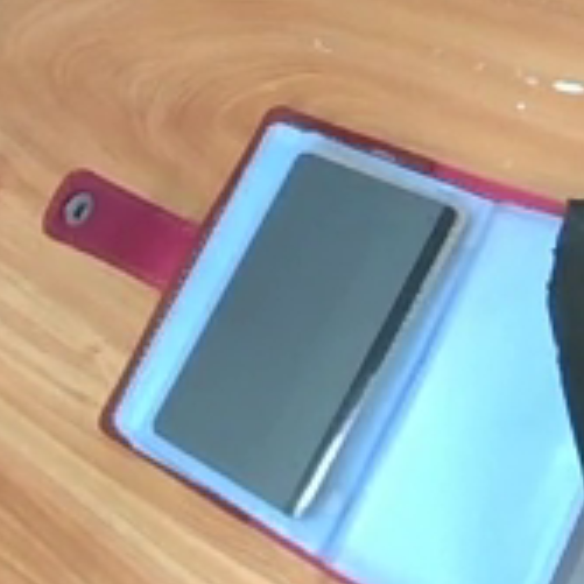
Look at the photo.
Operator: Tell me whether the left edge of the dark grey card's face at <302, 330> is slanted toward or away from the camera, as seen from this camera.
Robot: away
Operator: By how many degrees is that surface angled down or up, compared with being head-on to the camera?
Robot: 22 degrees up
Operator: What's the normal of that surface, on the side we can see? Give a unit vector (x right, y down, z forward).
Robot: (-0.48, -0.34, -0.80)
